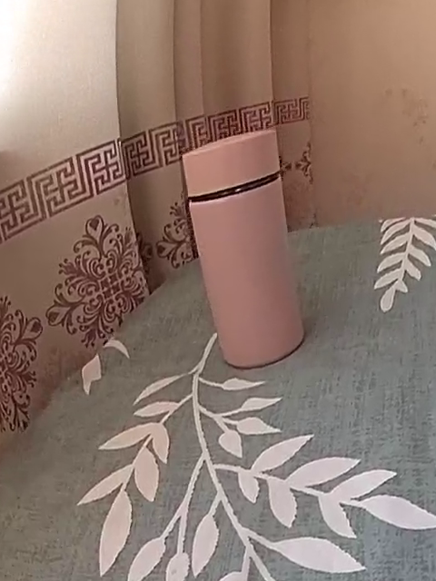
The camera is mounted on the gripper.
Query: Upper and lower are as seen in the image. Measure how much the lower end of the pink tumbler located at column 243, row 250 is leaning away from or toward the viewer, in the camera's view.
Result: away from the viewer by 17 deg
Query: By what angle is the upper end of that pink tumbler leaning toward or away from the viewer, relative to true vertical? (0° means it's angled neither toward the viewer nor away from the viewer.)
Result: 0 deg
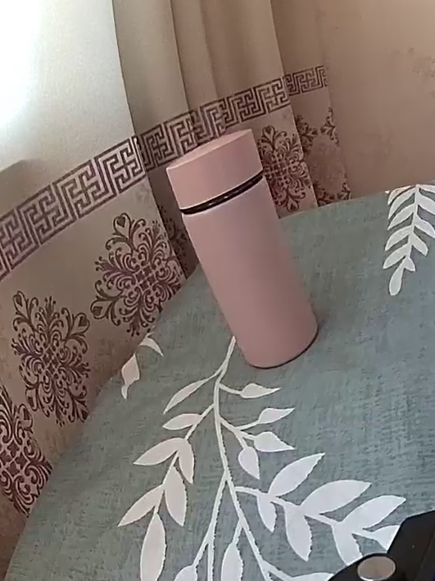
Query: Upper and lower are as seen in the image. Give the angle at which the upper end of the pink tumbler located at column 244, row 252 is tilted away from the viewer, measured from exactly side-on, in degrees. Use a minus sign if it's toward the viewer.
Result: -20
